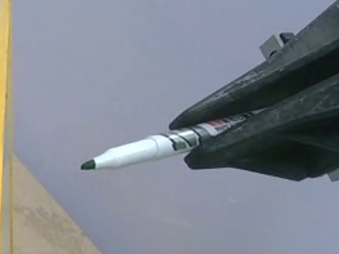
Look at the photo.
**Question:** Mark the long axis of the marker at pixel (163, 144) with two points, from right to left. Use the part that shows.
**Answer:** (254, 118) and (80, 169)

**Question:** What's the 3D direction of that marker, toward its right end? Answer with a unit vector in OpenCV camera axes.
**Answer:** x=0.71, y=-0.17, z=0.68

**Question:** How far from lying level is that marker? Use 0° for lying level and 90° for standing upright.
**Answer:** 32°.

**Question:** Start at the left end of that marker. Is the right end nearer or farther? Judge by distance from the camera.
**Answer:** Farther.

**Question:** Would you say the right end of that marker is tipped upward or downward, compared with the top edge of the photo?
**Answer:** Upward.

